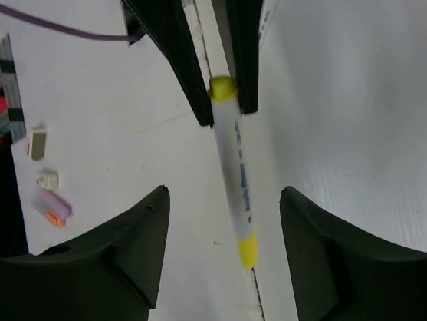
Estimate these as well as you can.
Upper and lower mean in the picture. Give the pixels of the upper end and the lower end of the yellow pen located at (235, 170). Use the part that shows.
(220, 76) and (251, 268)
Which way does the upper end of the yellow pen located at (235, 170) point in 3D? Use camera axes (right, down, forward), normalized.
x=-0.17, y=-0.81, z=-0.56
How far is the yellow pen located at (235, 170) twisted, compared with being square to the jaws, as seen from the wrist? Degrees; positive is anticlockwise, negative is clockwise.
8
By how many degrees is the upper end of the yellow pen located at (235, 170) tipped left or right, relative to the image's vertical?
9° left.
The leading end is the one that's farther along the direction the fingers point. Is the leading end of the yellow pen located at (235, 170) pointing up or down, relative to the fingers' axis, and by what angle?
74° up.
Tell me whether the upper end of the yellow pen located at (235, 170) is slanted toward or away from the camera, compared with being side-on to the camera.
Toward.
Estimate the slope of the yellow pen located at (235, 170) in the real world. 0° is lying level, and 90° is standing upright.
28°.
